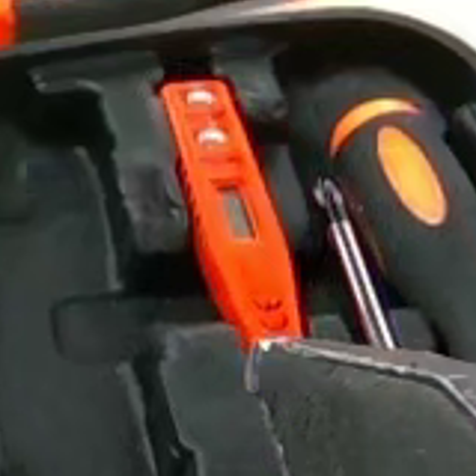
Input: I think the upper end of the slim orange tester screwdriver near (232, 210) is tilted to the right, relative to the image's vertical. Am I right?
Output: No
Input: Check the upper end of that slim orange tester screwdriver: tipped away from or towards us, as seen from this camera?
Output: Away from us
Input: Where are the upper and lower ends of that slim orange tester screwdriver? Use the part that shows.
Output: (189, 75) and (274, 344)
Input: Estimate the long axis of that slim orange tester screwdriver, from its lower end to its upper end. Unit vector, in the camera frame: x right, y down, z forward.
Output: [-0.23, -0.75, 0.63]
